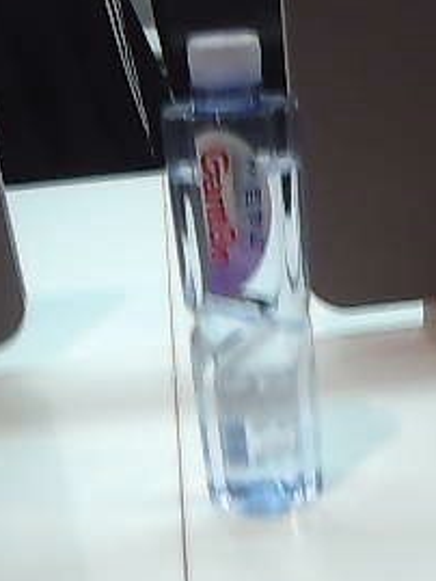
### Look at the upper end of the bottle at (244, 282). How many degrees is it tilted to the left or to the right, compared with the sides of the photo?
left by 4 degrees

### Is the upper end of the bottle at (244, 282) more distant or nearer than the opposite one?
nearer

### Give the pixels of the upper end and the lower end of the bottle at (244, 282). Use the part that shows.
(225, 31) and (262, 514)

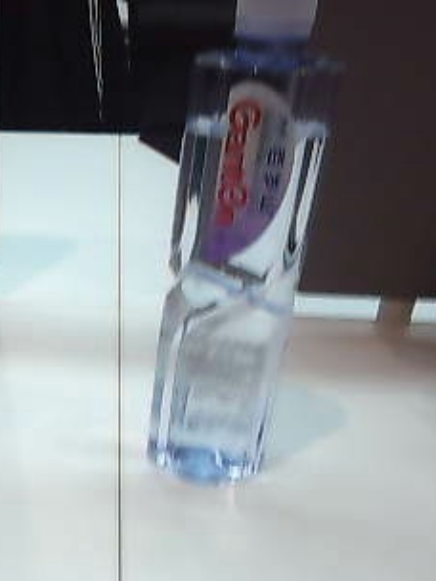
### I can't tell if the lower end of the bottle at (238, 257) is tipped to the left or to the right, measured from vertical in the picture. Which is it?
left

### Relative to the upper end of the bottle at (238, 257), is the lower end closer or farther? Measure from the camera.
farther

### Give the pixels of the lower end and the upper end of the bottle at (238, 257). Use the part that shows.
(203, 480) and (279, 0)

